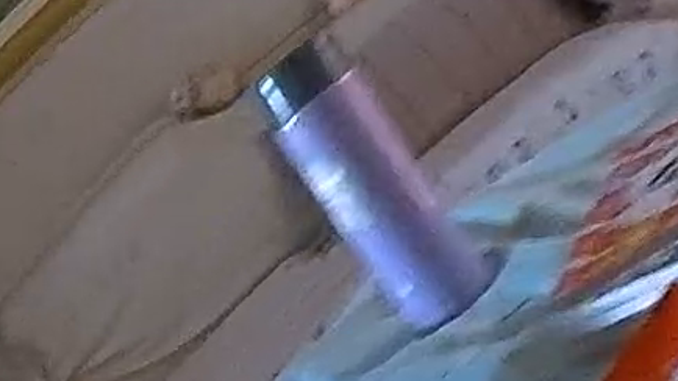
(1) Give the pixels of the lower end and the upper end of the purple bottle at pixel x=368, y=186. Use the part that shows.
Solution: x=460, y=312 and x=283, y=57
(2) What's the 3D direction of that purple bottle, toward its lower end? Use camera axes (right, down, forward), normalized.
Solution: [0.61, 0.79, 0.04]
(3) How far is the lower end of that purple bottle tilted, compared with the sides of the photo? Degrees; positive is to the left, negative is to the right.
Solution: -35
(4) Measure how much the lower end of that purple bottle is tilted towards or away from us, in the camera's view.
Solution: 3° away from us
